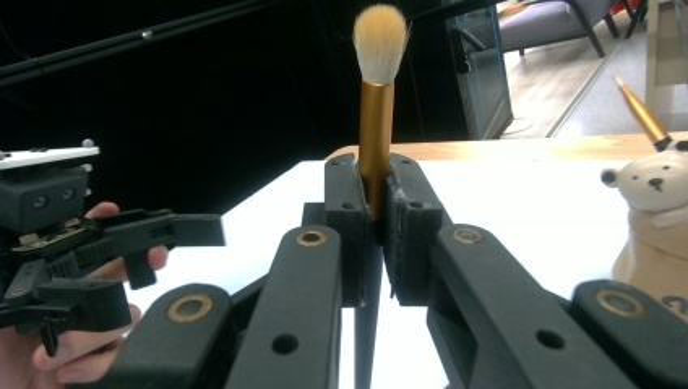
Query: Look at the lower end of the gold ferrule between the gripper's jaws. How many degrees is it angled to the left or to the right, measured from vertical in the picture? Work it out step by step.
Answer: Ends: lower (373, 219); upper (377, 81)
Result: Left by 2°.
